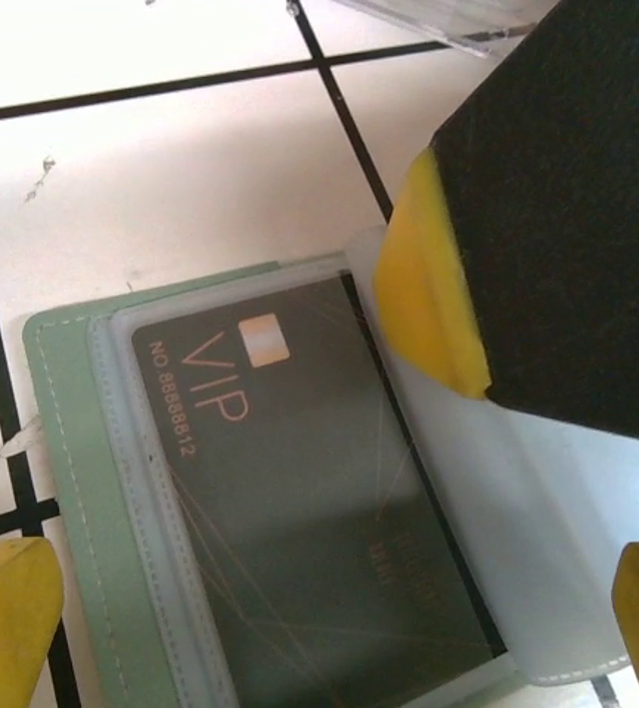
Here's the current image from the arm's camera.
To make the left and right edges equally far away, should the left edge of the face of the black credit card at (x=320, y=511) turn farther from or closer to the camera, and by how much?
turn it farther from the camera by 10 degrees
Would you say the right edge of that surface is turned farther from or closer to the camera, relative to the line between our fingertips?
farther from the camera
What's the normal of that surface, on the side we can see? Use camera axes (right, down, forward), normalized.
x=0.17, y=-0.33, z=-0.93
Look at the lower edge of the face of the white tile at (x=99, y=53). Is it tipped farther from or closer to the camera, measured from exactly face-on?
closer to the camera
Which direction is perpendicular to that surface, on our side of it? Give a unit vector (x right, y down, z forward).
x=0.14, y=-0.35, z=-0.93
